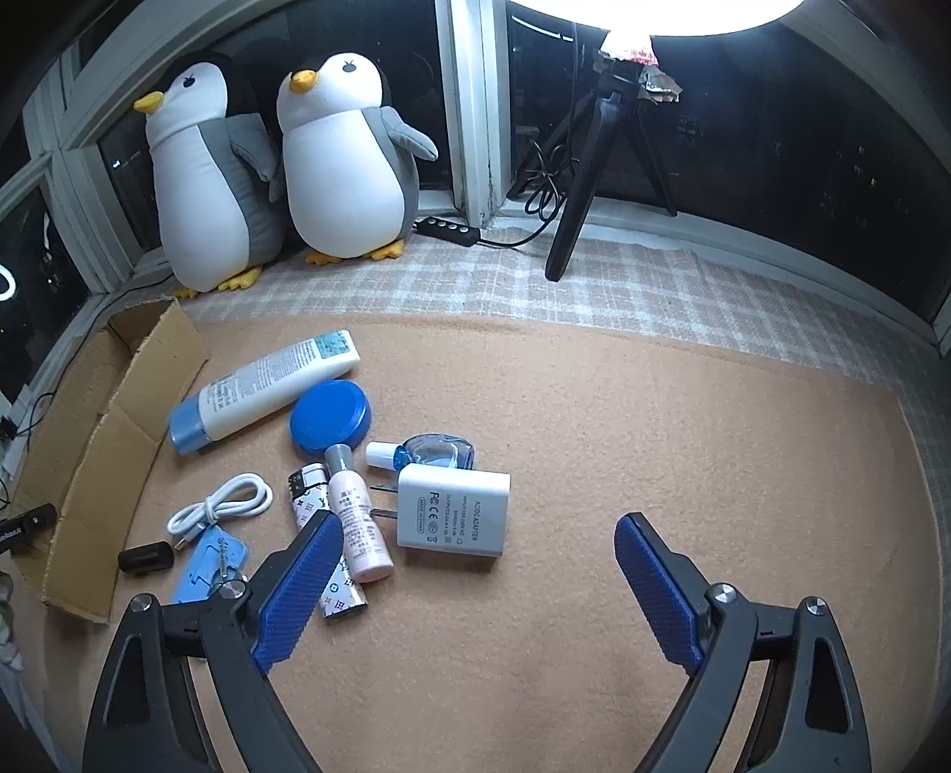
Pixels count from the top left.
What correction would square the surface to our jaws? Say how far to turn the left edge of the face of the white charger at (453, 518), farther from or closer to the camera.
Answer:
Turn it closer to the camera by 6°.
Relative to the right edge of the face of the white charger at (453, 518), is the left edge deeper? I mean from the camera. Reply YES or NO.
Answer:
YES
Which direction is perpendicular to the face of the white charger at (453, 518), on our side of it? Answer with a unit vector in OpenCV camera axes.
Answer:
(-0.10, -0.04, -0.99)
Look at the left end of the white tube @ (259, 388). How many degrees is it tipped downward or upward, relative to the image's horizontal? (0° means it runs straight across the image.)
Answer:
Down by 29°.
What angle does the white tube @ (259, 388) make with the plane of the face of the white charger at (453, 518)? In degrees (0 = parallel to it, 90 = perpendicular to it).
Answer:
24°.
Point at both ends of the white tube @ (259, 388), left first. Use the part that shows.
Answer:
(172, 441) and (352, 340)
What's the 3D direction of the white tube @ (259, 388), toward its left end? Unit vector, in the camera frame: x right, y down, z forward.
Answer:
(-0.84, 0.43, -0.34)
